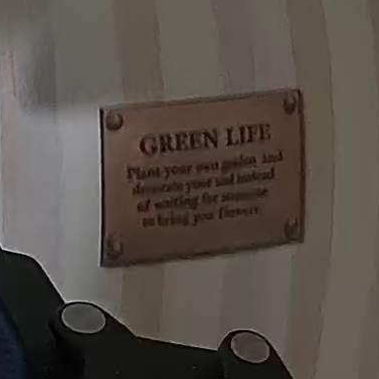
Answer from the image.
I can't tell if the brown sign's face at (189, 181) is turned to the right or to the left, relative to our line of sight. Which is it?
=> Right.
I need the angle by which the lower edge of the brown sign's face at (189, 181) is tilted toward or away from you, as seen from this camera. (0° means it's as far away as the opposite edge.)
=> 4° away.
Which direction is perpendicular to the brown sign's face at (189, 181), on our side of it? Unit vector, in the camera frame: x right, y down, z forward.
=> (0.33, 0.08, -0.94)
